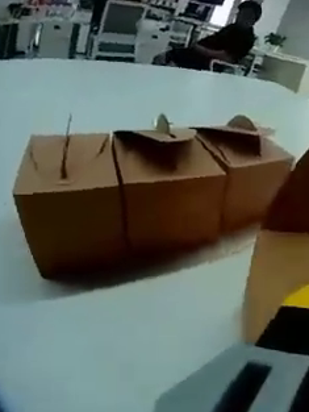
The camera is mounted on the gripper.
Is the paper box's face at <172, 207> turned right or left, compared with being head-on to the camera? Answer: Right
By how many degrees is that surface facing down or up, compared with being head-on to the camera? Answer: Down by 37°
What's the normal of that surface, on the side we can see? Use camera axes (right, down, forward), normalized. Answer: (0.29, 0.57, -0.77)
